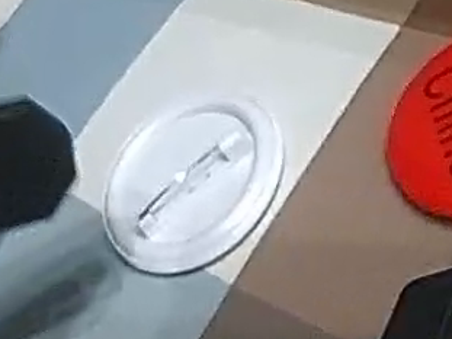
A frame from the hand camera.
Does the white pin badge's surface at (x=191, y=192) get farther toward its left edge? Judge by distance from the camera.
yes
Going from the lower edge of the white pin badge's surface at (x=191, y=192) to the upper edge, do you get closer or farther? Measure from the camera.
farther
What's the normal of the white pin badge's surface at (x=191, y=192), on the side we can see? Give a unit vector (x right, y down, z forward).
x=-0.43, y=-0.54, z=-0.72
